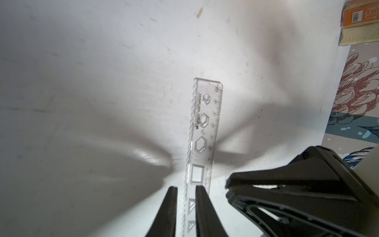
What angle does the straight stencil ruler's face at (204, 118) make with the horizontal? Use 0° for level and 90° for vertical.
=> 2°
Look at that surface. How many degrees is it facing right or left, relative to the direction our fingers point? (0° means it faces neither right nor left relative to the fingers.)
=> right by 34°
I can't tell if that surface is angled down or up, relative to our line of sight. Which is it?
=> down
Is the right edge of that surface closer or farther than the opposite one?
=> farther
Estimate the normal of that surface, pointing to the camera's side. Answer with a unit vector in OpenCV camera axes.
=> [0.57, 0.27, -0.78]
